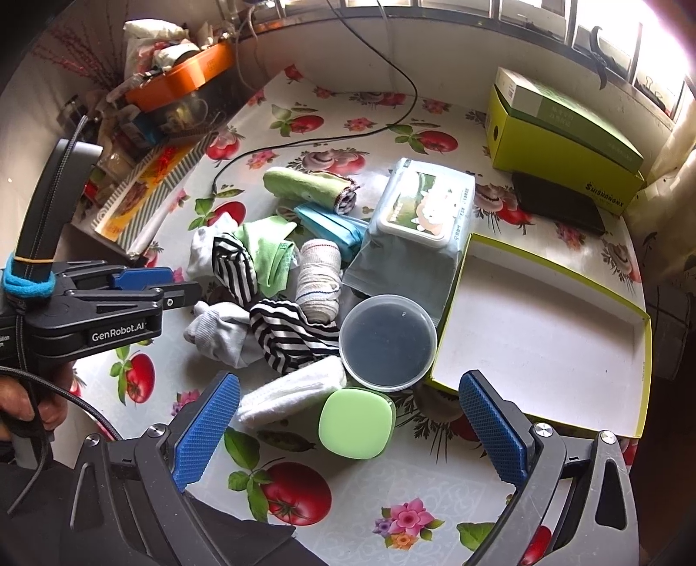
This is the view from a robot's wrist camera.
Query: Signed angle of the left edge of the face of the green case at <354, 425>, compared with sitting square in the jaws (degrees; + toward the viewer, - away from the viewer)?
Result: -7
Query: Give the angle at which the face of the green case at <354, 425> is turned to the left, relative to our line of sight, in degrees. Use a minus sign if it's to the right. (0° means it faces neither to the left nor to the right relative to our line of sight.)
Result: 5
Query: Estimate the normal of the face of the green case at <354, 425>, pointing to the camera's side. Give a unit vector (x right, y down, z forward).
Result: (-0.12, -0.47, -0.87)
